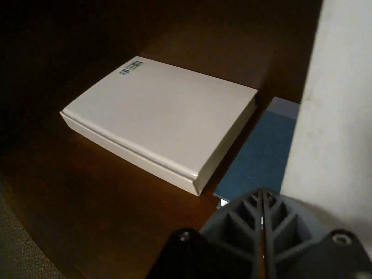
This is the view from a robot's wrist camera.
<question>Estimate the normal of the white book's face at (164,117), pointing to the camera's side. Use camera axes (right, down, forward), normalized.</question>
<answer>(-0.21, -0.64, -0.74)</answer>
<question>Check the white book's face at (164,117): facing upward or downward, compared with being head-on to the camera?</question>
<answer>up</answer>
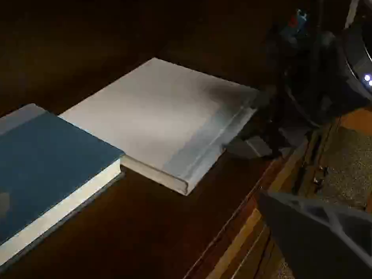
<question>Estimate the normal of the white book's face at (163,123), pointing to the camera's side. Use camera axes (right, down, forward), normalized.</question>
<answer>(0.11, -0.80, -0.59)</answer>
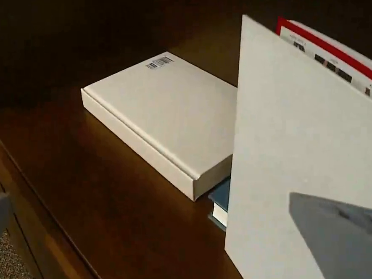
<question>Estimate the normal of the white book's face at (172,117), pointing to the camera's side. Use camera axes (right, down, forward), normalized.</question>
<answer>(-0.03, -0.76, -0.65)</answer>
